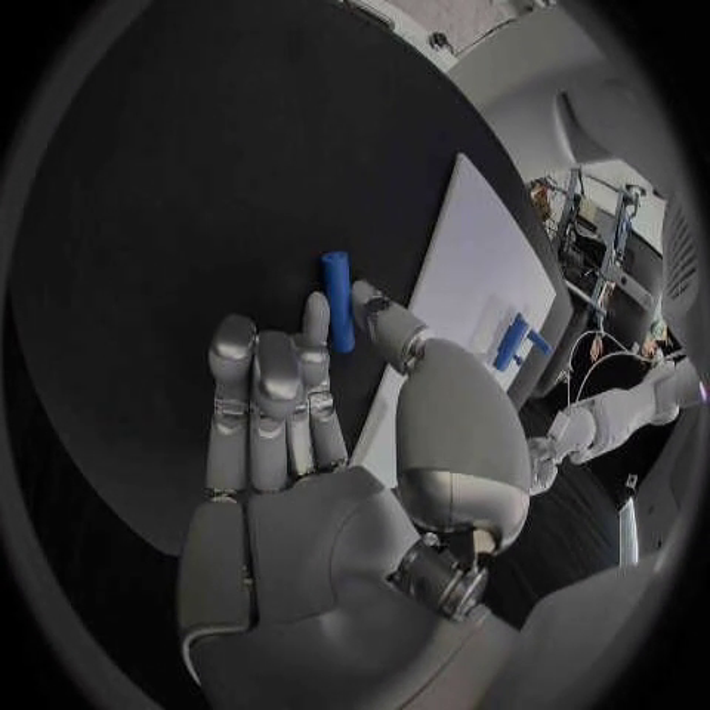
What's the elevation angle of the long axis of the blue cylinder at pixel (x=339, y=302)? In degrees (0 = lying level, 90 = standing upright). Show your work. Ends: upper (x=333, y=251); lower (x=346, y=352)
Axis, lower to upper (right, down, forward): (-0.10, -0.77, -0.63)
Up: (0.35, 0.57, -0.74)
Result: 0°
